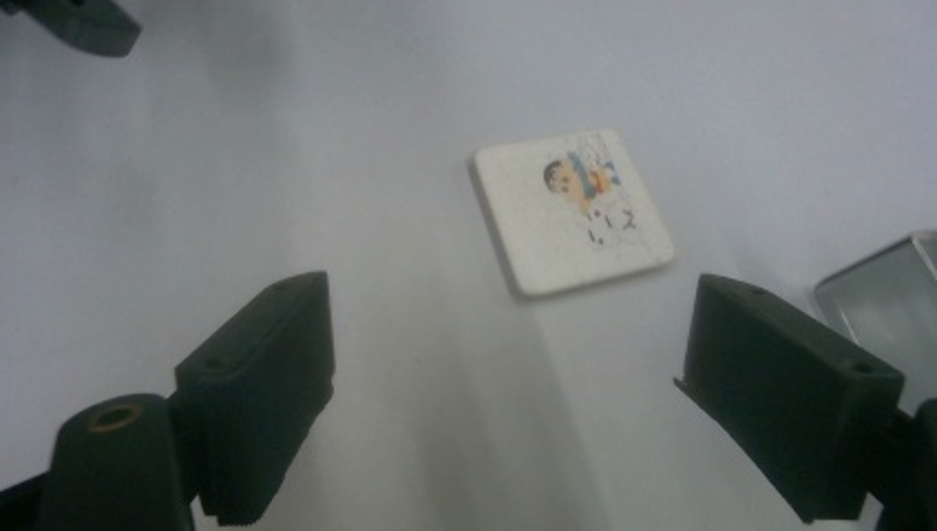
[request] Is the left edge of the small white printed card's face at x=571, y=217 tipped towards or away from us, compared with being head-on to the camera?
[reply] Towards us.
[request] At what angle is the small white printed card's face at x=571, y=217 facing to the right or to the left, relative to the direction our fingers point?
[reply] To the right by 9 degrees.
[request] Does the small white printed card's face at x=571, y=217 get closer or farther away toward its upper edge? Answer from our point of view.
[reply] Farther away.
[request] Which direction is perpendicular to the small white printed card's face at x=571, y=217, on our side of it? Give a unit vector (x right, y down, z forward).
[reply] (0.13, -0.37, -0.92)
